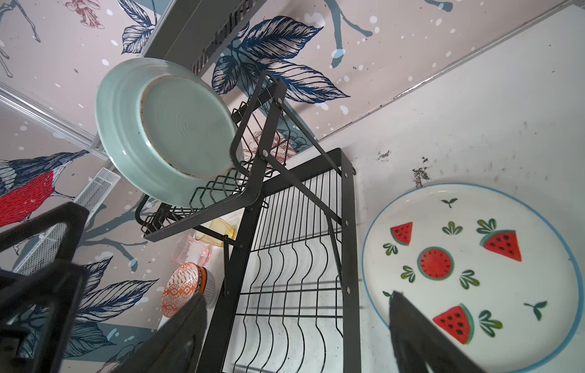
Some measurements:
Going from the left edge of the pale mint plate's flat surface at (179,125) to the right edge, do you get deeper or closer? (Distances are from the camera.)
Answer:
Deeper
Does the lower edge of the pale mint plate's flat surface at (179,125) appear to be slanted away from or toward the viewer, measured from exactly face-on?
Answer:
Toward the viewer
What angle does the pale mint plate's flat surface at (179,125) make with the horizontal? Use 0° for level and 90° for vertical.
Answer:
86°
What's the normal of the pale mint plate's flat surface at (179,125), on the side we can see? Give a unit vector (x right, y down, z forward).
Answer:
x=0.82, y=-0.25, z=-0.52
